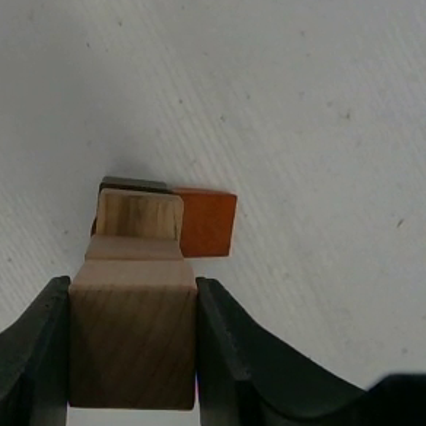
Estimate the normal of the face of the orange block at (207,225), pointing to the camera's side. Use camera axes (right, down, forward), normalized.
(0.50, 0.23, -0.83)
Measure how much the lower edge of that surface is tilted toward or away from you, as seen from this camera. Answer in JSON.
{"direction": "away", "degrees": 17}
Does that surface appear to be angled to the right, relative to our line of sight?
Yep.
